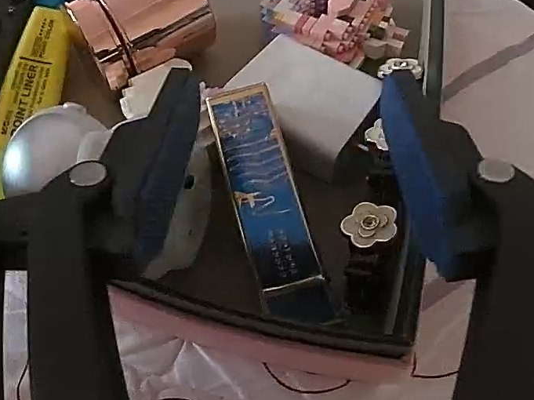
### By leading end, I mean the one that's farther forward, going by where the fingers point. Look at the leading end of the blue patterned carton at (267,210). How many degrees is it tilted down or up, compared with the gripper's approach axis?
37° up

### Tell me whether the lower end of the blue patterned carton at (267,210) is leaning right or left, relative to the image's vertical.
Right

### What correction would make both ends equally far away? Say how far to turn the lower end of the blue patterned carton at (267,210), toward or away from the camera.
Turn it 10° away from the camera

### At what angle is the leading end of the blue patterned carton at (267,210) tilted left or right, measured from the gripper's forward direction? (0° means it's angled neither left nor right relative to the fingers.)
19° left

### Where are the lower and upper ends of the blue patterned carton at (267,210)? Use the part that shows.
(303,328) and (235,88)

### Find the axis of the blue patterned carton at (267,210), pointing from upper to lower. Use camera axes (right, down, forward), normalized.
x=0.25, y=0.95, z=-0.18

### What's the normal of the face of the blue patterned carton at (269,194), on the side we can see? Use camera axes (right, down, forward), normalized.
x=-0.07, y=-0.17, z=-0.98

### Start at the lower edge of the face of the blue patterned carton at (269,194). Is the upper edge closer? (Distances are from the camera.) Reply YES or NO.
NO

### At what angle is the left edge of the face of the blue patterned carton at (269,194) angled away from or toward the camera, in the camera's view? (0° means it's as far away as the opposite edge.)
4° away

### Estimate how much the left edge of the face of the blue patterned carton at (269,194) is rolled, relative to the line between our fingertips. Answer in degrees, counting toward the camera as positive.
-2

